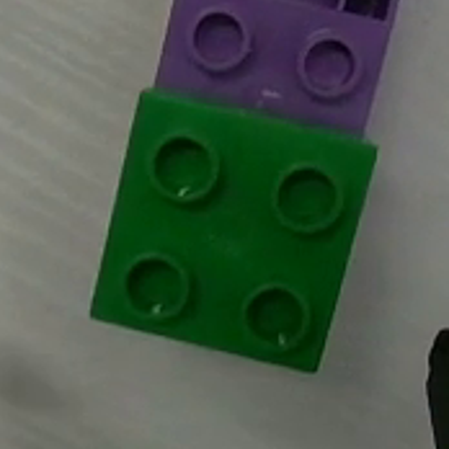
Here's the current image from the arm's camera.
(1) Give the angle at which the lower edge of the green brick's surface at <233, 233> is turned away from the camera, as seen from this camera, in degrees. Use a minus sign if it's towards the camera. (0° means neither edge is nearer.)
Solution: 11
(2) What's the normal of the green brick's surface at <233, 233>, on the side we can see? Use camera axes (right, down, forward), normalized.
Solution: [-0.03, 0.18, -0.98]
